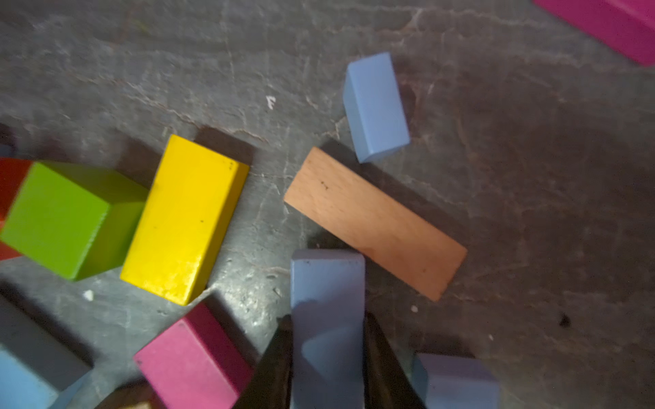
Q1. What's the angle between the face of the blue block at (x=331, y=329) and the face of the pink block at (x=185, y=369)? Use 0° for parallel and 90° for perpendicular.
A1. 7°

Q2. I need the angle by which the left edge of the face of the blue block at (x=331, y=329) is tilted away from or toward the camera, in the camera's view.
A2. 6° toward the camera

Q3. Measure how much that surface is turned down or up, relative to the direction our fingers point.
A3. 30° up

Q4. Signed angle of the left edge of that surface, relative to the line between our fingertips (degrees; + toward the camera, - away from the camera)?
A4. 4

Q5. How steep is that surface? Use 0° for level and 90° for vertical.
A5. 6°

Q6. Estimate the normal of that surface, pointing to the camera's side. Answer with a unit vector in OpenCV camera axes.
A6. x=0.09, y=-0.04, z=-1.00

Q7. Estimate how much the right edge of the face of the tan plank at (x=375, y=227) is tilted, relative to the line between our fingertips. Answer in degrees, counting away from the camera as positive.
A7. -1

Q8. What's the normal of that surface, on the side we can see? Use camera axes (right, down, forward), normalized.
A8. x=0.00, y=0.06, z=-1.00

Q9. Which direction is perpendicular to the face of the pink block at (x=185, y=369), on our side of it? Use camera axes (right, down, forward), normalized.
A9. x=0.00, y=0.04, z=-1.00

